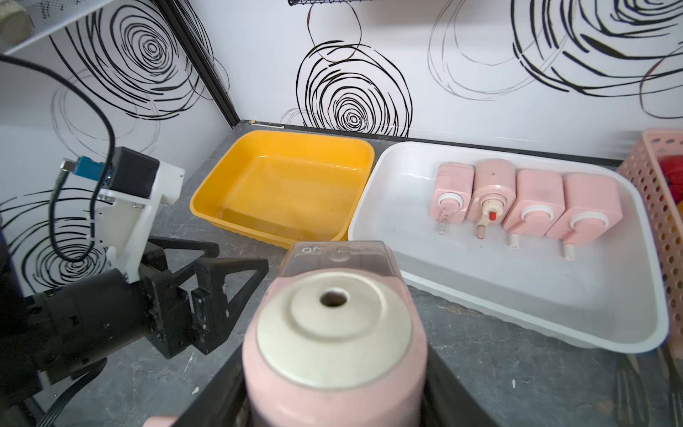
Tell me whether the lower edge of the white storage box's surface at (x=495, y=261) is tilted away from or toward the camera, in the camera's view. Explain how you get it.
Normal (right, down, forward): x=-0.19, y=-0.55, z=-0.81
Result: Toward the camera.
